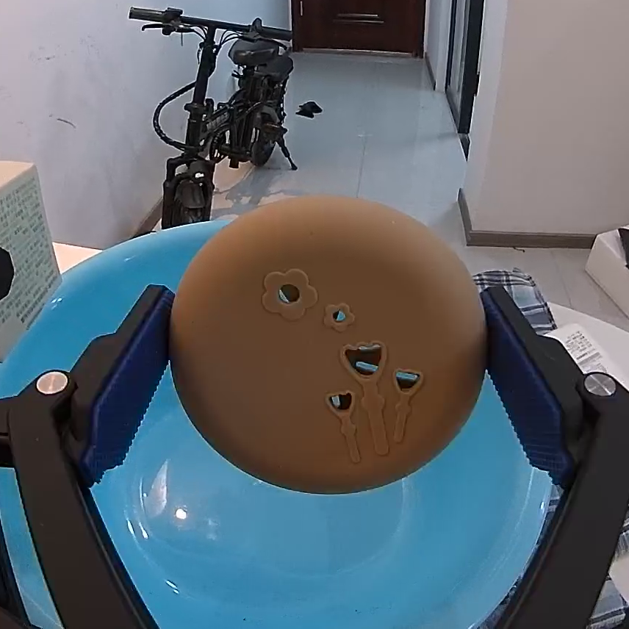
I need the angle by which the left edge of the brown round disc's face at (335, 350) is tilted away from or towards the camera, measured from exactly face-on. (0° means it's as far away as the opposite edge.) 0 degrees
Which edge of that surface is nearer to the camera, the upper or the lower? the upper edge
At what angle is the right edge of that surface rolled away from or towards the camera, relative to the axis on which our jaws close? 2 degrees towards the camera
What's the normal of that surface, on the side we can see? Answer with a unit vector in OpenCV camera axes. (-0.05, 0.15, -0.99)
